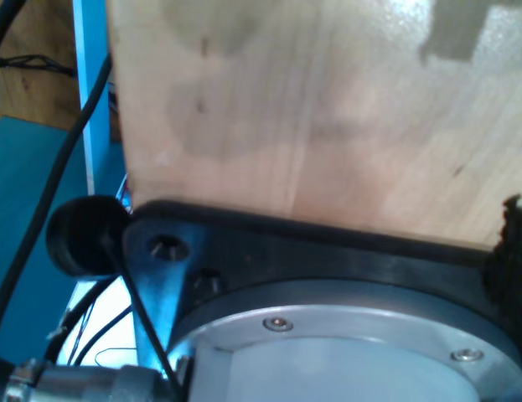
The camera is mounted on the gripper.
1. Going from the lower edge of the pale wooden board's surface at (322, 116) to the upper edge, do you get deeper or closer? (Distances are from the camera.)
Closer
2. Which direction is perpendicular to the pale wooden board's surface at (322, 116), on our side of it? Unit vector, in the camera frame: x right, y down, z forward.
x=-0.10, y=0.71, z=-0.70
